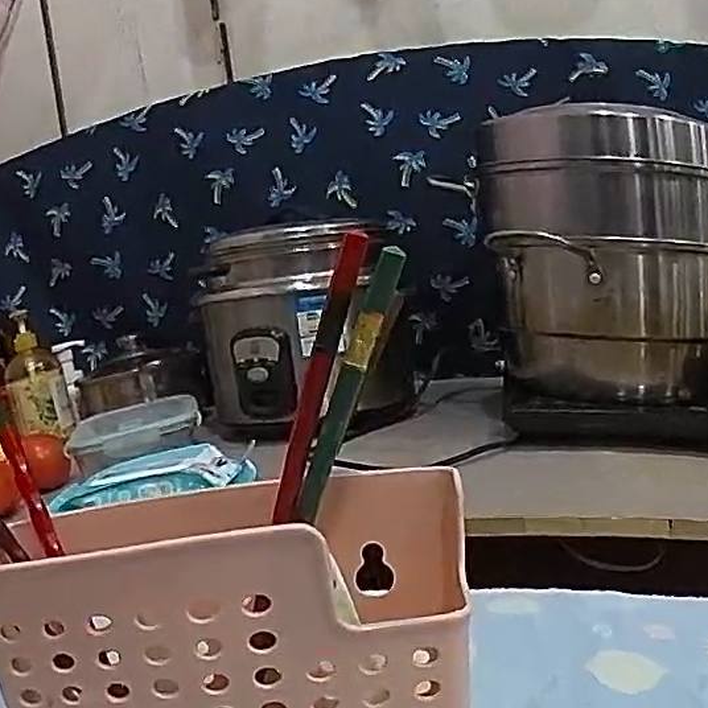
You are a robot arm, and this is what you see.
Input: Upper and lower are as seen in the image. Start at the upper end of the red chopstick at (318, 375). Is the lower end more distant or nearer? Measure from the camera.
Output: More distant.
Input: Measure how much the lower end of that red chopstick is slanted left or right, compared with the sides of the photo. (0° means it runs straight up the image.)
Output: 15 degrees left.
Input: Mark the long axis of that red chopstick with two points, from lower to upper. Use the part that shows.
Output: (279, 523) and (360, 230)
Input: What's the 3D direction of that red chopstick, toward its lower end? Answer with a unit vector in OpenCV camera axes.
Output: x=-0.26, y=0.96, z=0.14
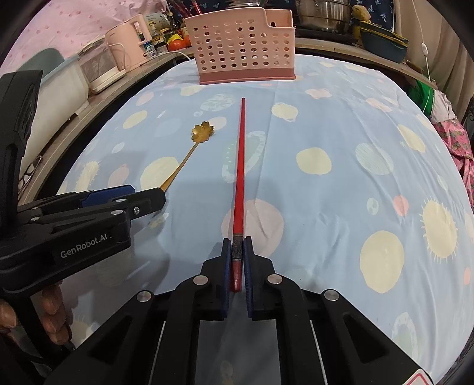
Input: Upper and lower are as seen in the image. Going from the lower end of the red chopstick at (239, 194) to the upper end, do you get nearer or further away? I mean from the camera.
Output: Further away.
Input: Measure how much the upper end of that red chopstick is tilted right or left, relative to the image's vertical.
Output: 2 degrees right.
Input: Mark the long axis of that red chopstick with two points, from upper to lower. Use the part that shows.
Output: (243, 97) and (235, 291)
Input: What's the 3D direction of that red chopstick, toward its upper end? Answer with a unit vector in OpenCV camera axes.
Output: x=0.04, y=-0.81, z=0.59
